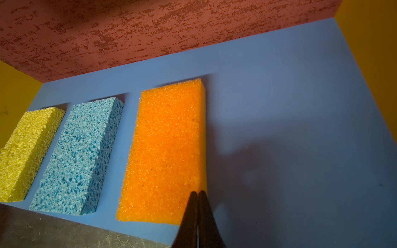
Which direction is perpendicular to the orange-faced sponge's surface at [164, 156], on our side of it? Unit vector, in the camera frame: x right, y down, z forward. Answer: x=-0.29, y=-0.41, z=-0.87
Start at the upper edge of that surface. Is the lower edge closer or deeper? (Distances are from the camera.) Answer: Closer.
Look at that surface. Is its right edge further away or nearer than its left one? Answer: Nearer.
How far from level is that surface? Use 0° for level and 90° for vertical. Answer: 1 degree.
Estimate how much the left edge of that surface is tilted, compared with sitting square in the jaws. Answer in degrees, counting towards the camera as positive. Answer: -18
